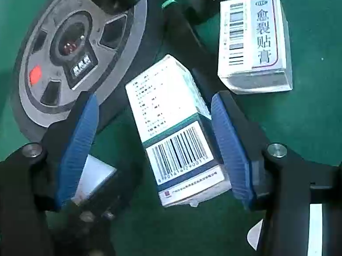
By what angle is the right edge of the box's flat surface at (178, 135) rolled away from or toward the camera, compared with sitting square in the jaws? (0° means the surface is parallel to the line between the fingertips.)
33° toward
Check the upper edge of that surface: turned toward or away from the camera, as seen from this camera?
away
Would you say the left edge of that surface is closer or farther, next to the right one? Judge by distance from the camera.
farther
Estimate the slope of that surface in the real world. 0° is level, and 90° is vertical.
1°
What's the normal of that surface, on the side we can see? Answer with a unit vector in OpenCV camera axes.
[-0.49, -0.20, -0.85]
